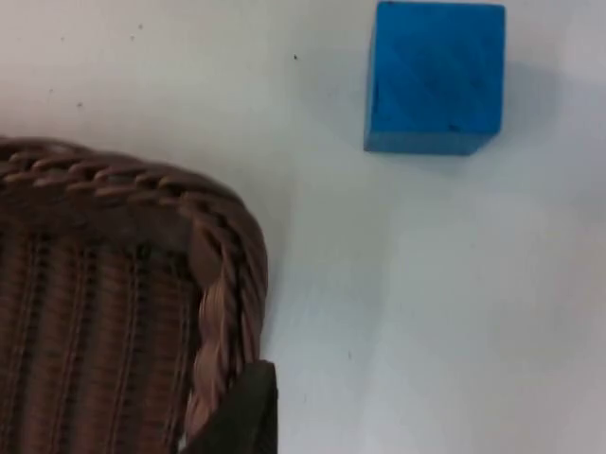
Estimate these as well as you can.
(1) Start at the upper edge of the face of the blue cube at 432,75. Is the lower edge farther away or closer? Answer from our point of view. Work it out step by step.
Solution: Normal (right, down, forward): x=-0.07, y=-0.08, z=-0.99
Result: Closer
